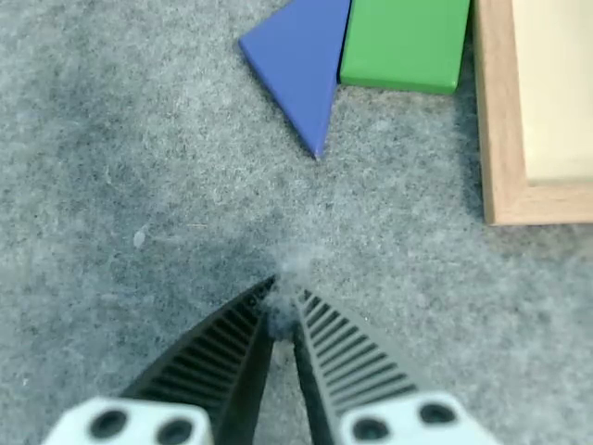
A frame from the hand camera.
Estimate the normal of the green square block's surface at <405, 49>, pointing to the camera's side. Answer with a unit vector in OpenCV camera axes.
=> x=-0.17, y=-0.06, z=-0.98
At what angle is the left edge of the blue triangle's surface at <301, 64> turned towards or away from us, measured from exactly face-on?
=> 10° away
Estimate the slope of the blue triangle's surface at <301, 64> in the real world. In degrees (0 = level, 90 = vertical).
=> 2°
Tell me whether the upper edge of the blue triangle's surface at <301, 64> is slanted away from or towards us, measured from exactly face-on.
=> Away
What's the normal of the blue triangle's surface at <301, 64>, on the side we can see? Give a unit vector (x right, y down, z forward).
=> x=-0.16, y=-0.10, z=-0.98
